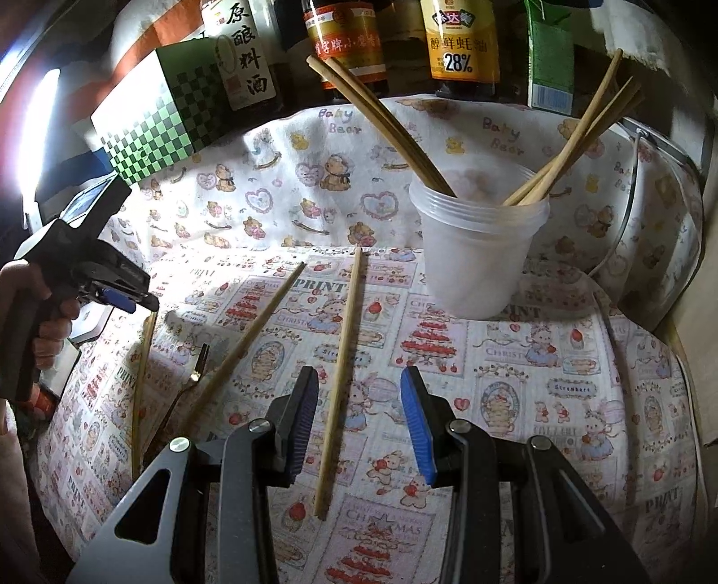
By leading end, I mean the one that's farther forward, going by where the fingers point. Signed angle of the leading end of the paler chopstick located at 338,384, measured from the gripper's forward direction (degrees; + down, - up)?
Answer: -34
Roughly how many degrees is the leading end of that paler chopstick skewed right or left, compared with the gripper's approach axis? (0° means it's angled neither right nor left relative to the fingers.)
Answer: right by 7 degrees
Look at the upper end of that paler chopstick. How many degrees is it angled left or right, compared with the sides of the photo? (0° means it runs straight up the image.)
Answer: right by 9 degrees
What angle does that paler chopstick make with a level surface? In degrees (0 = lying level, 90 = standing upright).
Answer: 1 degree
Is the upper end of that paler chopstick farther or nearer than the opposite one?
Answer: farther
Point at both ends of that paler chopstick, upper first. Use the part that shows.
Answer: 360,246 and 318,519
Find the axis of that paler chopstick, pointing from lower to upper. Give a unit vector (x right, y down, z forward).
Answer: x=0.10, y=-0.73, z=0.68
